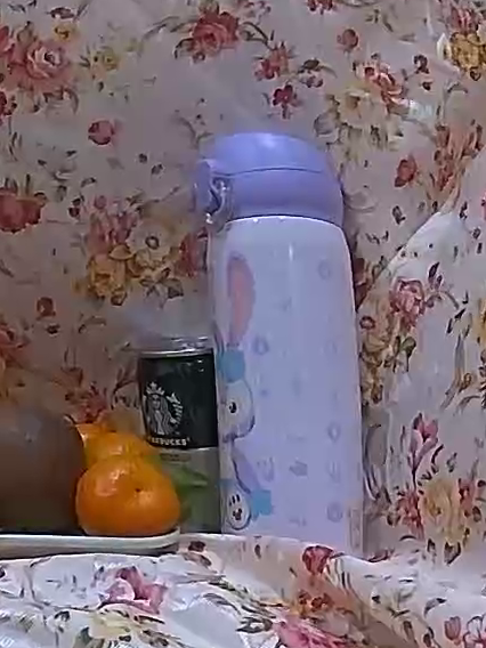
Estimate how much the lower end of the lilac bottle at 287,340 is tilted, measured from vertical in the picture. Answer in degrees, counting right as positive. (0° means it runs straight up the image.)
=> 5
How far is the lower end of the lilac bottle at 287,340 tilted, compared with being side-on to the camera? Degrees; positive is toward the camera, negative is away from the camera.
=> 7
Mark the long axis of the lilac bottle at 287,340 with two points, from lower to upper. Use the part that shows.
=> 298,553 and 262,131
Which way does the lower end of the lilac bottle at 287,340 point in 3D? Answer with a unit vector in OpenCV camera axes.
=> (0.06, 0.99, -0.14)
